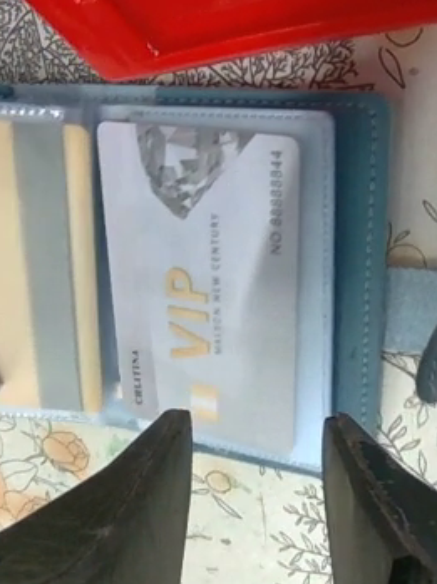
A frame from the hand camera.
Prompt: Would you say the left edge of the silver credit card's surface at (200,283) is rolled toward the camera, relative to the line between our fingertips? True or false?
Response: False.

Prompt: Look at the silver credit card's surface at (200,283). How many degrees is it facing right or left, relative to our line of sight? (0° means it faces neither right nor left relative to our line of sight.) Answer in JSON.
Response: {"direction": "left", "degrees": 30}

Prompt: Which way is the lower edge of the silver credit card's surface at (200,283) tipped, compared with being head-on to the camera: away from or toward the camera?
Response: Away.

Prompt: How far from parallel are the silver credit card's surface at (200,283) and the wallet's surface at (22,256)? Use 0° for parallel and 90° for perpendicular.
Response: 8°.

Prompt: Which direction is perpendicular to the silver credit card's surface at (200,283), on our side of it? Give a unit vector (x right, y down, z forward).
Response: x=-0.45, y=0.34, z=-0.83

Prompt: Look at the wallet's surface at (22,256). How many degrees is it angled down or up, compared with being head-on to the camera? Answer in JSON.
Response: {"direction": "down", "degrees": 20}

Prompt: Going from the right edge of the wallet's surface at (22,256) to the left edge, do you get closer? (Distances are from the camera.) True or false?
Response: False.

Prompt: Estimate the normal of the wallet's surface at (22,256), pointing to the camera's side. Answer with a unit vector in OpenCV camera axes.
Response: x=-0.33, y=0.32, z=-0.89

